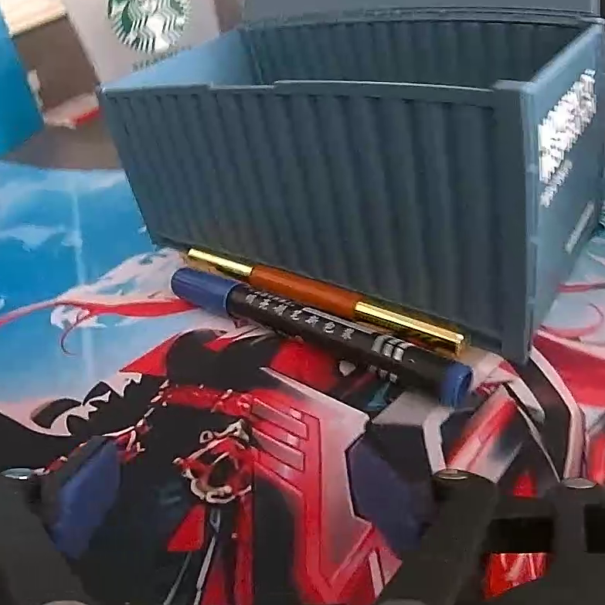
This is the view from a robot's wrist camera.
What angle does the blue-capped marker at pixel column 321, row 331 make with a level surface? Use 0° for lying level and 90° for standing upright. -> 2 degrees
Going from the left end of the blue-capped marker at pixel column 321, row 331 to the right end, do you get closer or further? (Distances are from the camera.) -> closer
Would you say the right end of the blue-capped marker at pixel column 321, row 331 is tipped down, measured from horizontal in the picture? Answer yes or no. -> yes
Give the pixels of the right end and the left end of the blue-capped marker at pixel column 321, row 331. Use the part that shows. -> column 470, row 387 and column 172, row 276
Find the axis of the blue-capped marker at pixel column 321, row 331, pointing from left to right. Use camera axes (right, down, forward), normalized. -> (0.78, 0.27, -0.57)
